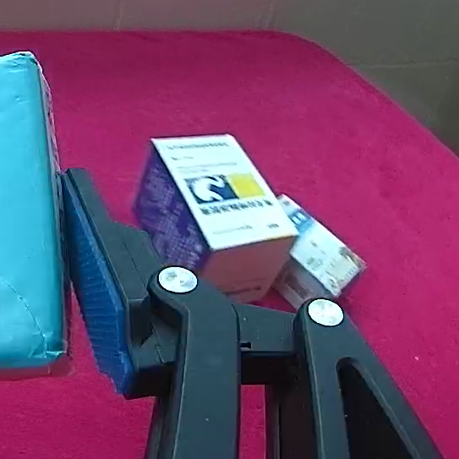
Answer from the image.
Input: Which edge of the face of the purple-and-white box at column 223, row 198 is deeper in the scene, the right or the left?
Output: right
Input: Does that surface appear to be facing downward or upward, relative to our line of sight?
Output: up
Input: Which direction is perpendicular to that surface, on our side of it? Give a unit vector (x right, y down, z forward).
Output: [0.35, -0.68, -0.64]
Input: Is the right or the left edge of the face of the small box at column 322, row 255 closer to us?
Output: left
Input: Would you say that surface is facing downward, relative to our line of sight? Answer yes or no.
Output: no
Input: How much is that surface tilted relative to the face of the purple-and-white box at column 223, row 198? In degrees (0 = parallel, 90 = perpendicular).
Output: 2°
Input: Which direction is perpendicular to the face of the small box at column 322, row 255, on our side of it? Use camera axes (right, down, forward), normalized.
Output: [0.36, -0.66, -0.66]
